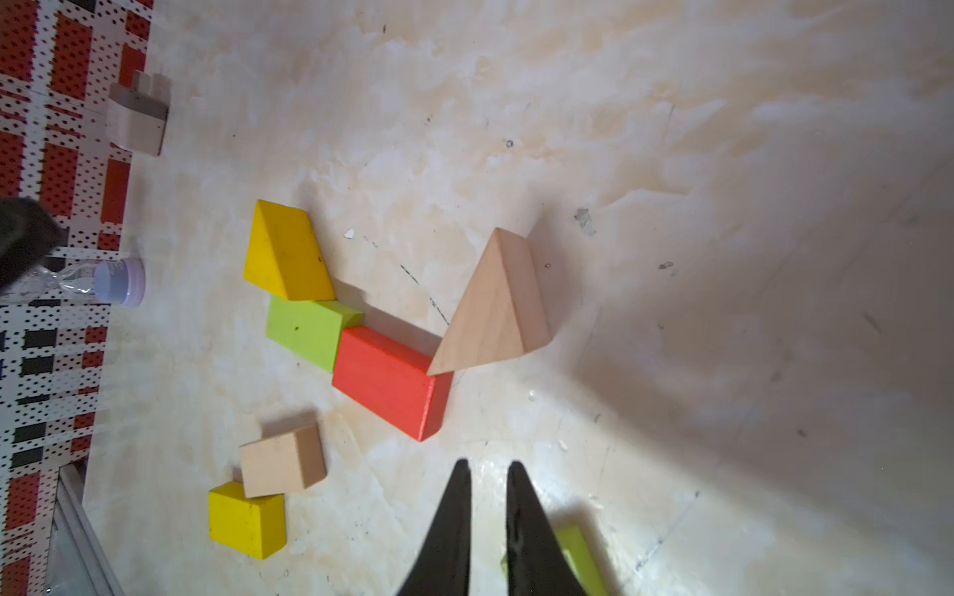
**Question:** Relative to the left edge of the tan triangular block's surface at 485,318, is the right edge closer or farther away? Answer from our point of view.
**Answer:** closer

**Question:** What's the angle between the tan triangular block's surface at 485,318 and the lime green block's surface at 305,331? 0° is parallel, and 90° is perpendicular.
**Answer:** 6 deg

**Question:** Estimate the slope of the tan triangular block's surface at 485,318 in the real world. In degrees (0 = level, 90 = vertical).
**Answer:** 6 deg

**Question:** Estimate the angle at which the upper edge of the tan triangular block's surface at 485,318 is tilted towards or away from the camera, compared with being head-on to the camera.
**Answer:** 7 deg towards

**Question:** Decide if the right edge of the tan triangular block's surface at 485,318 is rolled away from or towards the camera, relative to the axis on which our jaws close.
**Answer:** towards

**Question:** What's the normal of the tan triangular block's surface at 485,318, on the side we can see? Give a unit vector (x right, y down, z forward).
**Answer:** x=-0.39, y=0.06, z=-0.92

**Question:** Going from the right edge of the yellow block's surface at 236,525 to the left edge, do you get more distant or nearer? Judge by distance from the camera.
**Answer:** more distant

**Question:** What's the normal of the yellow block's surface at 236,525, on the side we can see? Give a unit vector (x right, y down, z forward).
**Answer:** x=-0.46, y=-0.01, z=-0.89

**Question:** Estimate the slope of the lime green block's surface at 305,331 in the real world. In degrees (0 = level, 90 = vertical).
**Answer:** 1 deg

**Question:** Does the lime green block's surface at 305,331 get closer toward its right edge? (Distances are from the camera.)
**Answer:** yes

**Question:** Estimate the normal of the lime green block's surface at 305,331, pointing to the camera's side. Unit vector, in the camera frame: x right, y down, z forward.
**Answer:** x=-0.48, y=0.01, z=-0.88

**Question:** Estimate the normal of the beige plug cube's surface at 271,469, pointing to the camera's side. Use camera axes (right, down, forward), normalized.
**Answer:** x=-0.45, y=0.02, z=-0.89

